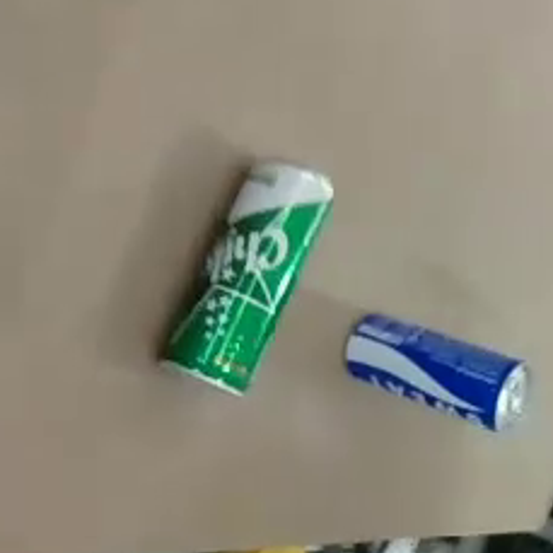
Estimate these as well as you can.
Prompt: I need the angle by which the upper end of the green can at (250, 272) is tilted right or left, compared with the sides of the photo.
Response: Right by 25 deg

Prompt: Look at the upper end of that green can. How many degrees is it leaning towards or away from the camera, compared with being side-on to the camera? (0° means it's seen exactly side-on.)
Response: Away by 8 deg

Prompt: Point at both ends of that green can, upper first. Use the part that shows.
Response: (302, 164) and (201, 381)

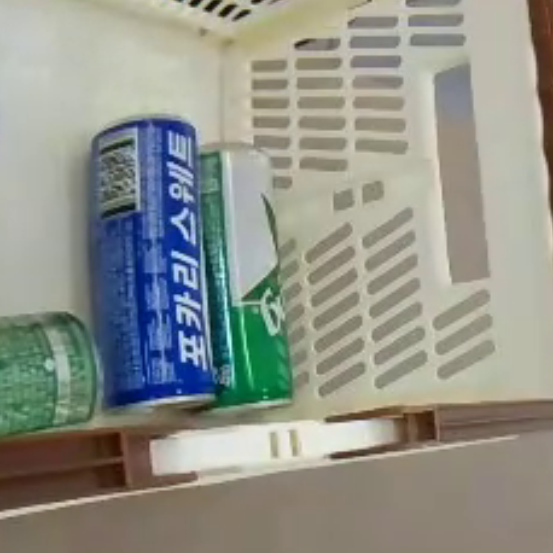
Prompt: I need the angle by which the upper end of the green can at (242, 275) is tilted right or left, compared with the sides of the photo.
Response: Left by 4 deg

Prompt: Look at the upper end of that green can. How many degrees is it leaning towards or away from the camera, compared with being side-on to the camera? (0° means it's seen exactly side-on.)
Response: Away by 10 deg

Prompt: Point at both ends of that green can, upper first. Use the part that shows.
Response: (235, 143) and (253, 406)

